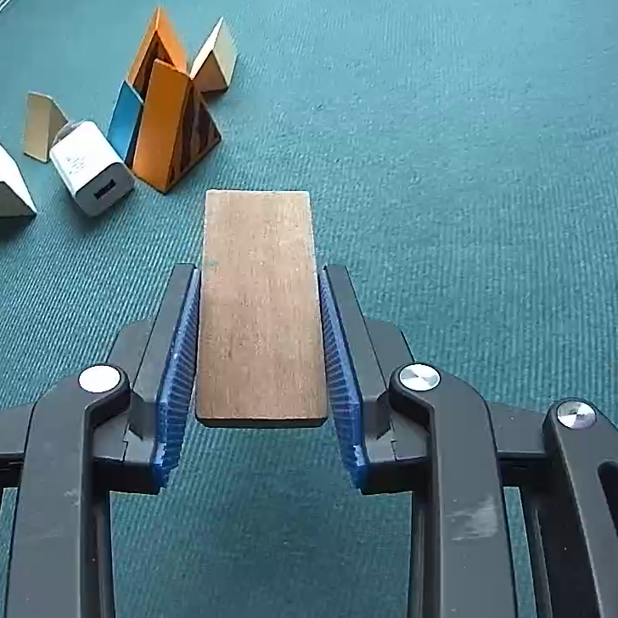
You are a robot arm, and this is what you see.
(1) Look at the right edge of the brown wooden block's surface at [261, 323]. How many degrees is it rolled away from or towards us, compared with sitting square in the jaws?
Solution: 1° away from us.
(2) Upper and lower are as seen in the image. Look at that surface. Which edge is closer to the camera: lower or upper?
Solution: The lower edge.
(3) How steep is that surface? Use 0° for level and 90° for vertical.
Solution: 19°.
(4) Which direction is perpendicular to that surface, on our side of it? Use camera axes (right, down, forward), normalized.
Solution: [0.09, -0.41, -0.91]
